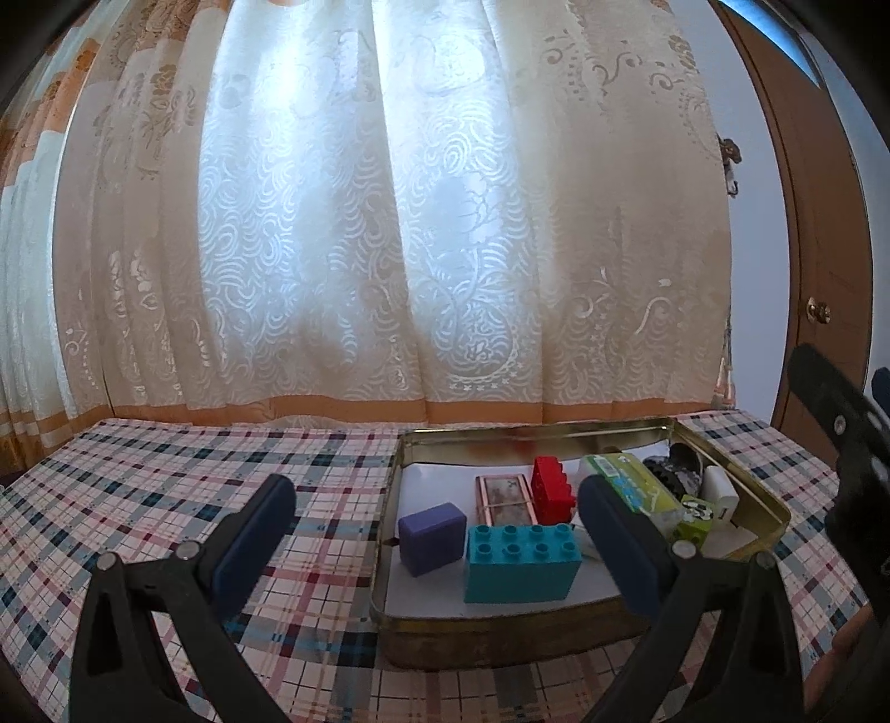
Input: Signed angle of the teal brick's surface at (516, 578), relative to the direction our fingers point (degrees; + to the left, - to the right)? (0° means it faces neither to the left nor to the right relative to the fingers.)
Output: 6
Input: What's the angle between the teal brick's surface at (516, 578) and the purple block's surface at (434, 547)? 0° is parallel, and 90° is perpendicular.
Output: 31°
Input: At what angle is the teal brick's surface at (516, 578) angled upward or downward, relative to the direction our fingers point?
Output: Down by 1°
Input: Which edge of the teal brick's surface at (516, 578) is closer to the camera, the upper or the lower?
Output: Upper
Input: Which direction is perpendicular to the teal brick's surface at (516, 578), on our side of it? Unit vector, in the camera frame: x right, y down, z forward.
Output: x=-0.07, y=0.23, z=-0.97
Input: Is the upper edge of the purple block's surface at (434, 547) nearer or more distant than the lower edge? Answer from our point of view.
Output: Nearer
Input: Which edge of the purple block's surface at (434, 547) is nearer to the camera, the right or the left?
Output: Left
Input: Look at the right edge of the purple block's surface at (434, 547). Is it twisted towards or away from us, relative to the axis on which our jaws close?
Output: Away
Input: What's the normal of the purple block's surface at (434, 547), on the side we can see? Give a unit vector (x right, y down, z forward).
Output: x=0.46, y=0.18, z=-0.87
